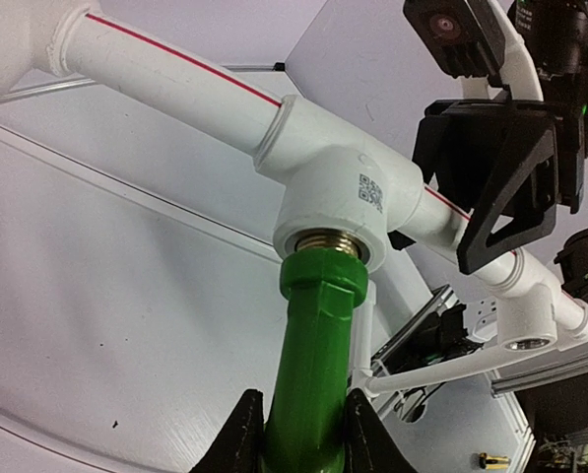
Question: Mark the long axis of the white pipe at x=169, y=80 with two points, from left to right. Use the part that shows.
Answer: x=68, y=34 and x=268, y=130

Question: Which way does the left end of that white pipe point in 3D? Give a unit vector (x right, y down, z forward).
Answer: x=-0.85, y=-0.40, z=-0.33

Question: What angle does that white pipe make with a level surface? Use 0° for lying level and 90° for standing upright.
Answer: 2 degrees

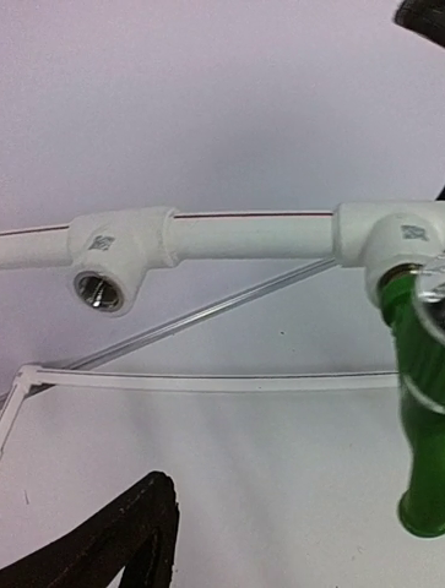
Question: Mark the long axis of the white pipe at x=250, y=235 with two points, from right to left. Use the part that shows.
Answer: x=333, y=236 and x=168, y=236

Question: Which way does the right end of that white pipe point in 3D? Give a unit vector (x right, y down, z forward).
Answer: x=0.97, y=0.01, z=-0.22

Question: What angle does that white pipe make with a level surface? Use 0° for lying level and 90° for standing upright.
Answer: 3 degrees

